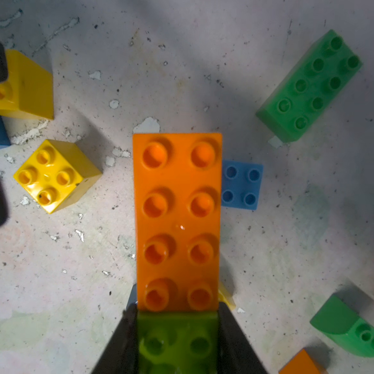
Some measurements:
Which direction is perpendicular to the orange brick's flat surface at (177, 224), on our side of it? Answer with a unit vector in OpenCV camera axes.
x=0.08, y=0.12, z=-0.99
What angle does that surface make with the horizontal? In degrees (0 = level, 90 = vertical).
1°
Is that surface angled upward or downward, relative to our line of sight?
Down
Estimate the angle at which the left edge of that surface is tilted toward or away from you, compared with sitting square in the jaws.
1° toward
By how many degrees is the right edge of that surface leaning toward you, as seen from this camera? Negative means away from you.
-2
